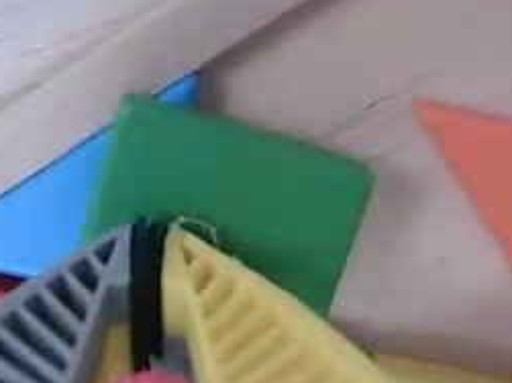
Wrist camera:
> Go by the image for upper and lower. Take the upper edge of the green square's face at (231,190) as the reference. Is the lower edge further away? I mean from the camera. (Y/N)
Y
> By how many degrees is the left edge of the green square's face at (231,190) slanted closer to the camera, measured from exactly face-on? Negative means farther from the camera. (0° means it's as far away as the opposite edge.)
3
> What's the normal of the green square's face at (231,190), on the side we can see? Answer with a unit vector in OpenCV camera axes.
(0.08, 0.26, -0.96)
